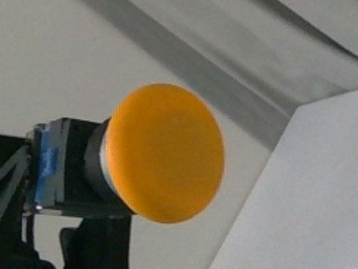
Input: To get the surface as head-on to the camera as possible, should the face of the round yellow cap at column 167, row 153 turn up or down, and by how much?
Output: Turn it down by 8 degrees
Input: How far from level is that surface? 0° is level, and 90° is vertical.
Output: 89 degrees
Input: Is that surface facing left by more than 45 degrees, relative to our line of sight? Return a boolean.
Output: False
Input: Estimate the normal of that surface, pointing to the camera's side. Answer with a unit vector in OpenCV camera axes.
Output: (0.39, -0.16, -0.91)
